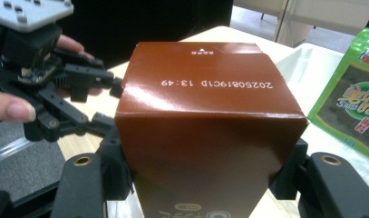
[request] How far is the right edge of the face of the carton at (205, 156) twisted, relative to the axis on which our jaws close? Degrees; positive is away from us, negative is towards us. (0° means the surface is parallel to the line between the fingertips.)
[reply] -1
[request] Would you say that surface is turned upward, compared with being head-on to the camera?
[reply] No
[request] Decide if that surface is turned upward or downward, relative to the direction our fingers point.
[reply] Down
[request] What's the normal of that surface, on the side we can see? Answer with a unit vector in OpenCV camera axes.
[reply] (0.02, 0.65, -0.76)
